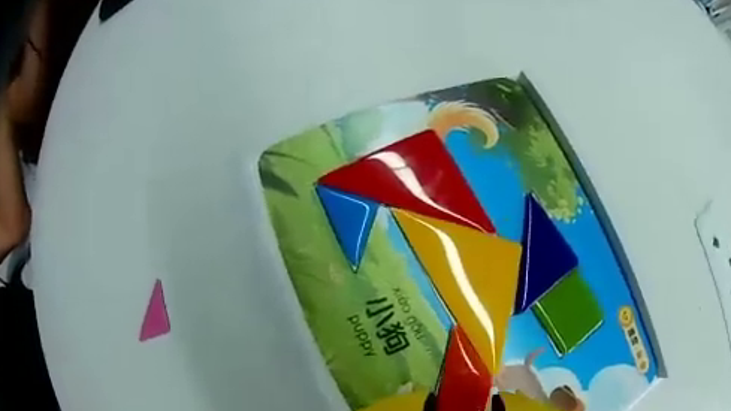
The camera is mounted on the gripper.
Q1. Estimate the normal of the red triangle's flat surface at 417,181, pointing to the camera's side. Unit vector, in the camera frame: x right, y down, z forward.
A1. x=-0.06, y=-0.34, z=-0.94

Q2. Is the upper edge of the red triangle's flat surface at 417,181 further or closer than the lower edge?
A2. Further.

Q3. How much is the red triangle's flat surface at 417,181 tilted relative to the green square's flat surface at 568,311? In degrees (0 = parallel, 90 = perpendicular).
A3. 1°.

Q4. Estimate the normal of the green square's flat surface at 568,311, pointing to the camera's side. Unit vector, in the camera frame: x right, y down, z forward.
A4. x=-0.07, y=-0.32, z=-0.94

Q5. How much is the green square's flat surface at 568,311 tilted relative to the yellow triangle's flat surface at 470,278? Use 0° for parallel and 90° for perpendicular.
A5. 1°.

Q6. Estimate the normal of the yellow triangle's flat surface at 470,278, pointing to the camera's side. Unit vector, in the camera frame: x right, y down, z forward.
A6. x=-0.06, y=-0.33, z=-0.94

